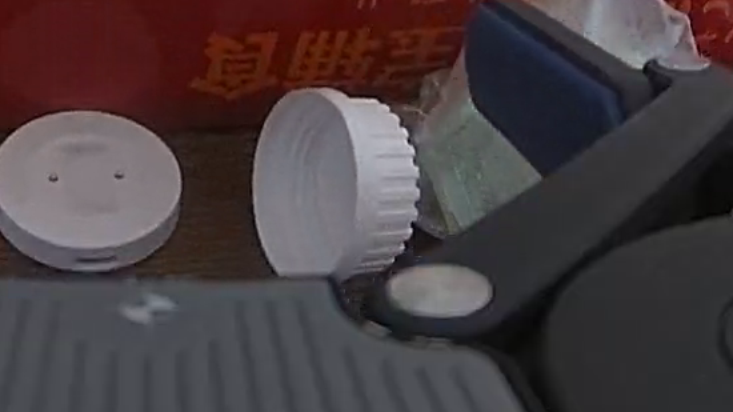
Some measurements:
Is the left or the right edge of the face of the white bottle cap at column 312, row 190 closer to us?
the right edge

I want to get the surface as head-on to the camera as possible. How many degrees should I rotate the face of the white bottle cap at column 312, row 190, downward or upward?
turn it upward by 2°

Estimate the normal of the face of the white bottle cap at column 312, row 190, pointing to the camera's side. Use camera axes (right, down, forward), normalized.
x=-0.82, y=0.03, z=-0.57

